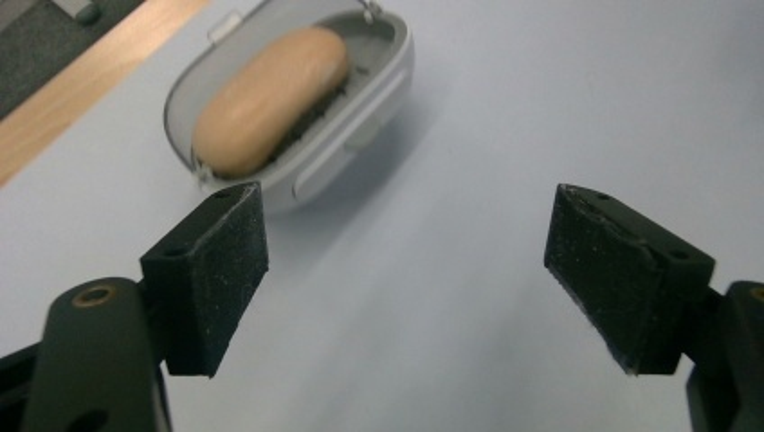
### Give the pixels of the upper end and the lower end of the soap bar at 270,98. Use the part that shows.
332,29 and 208,167

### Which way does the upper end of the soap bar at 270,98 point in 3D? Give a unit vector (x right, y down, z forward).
[0.58, -0.79, 0.22]

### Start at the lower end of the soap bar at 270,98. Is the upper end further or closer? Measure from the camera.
Further

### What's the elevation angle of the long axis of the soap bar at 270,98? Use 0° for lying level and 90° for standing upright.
0°

